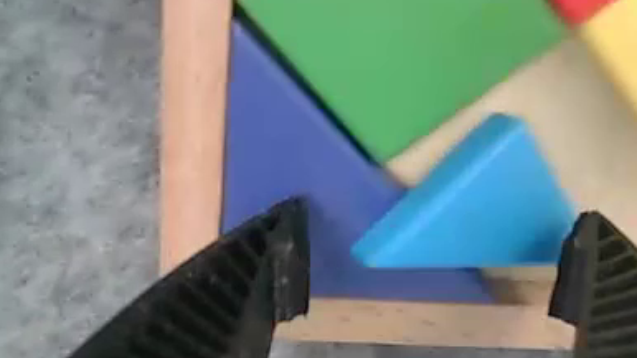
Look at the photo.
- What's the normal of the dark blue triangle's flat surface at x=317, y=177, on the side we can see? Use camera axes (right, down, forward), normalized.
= x=0.00, y=0.49, z=-0.87
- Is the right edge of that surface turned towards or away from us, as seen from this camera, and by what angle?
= 0 degrees
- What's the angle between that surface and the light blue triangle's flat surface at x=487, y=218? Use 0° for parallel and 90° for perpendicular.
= 14 degrees
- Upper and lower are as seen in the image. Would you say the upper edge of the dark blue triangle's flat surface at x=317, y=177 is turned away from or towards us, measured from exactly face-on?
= towards
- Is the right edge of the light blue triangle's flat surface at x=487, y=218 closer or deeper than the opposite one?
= deeper
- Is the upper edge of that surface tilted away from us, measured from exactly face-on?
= no
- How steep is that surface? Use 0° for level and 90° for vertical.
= 12 degrees
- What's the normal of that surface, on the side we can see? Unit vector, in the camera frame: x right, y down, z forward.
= x=0.24, y=0.47, z=-0.85
